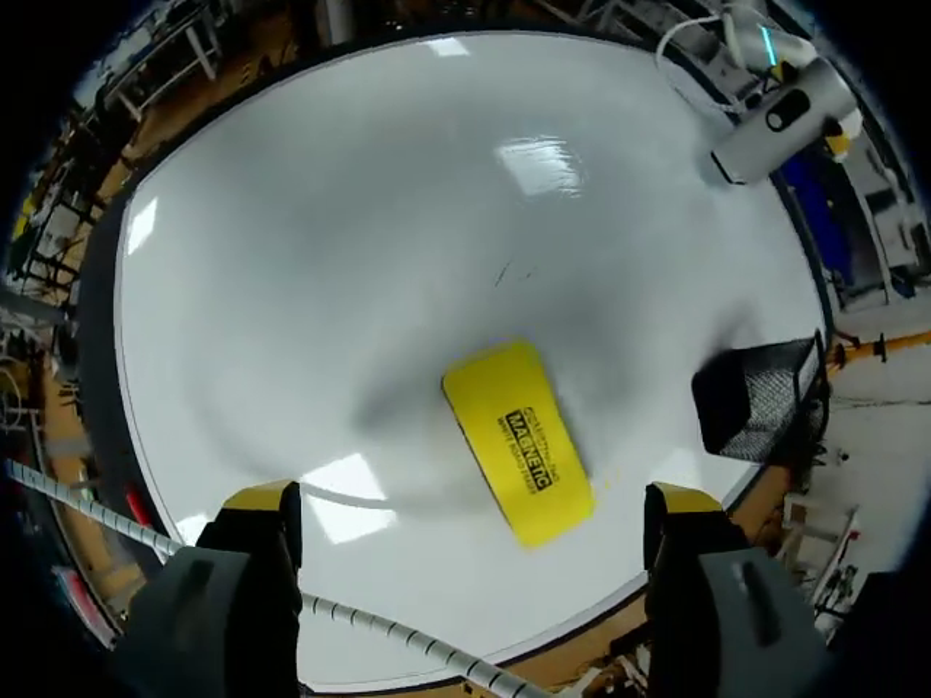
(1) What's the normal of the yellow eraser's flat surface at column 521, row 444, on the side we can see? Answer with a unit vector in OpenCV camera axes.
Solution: x=0.05, y=-0.13, z=-0.99
